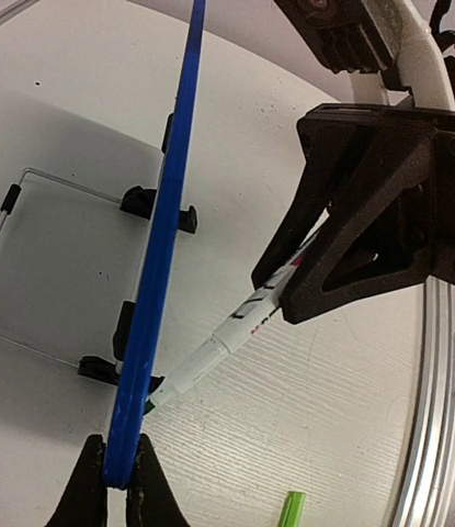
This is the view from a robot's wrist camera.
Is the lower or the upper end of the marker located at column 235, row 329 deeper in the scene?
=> upper
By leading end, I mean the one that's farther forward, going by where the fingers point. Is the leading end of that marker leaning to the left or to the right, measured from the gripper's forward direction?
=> right
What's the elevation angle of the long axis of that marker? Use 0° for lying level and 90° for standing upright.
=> 19°
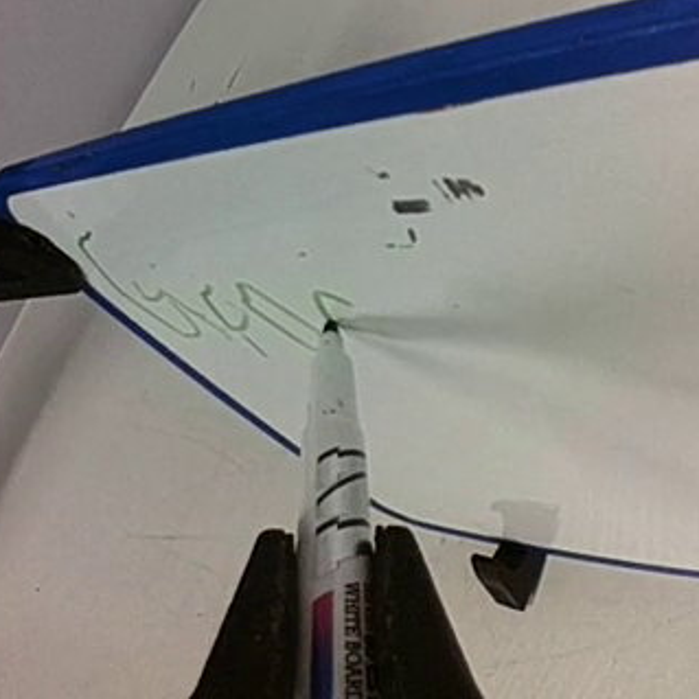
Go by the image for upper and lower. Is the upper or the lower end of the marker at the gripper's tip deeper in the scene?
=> upper
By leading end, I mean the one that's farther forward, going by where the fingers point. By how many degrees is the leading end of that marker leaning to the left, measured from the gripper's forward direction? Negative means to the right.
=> 0
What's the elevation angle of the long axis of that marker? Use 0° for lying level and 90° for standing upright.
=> 25°
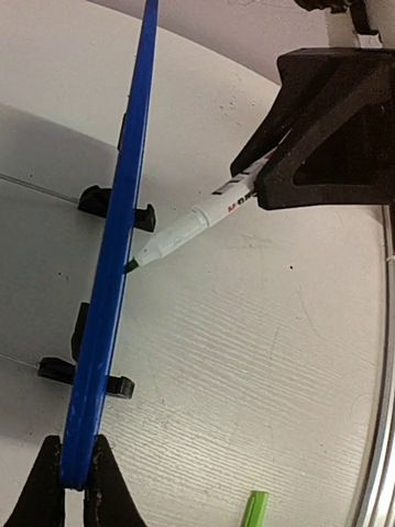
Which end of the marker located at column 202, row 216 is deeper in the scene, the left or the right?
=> right
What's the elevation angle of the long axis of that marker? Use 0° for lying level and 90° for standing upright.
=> 21°
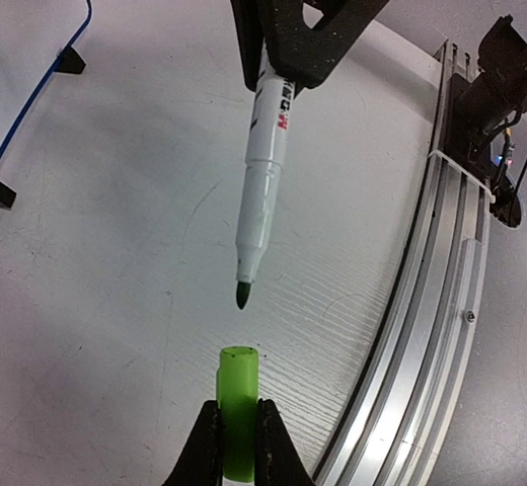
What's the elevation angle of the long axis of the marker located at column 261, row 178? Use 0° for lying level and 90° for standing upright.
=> 22°
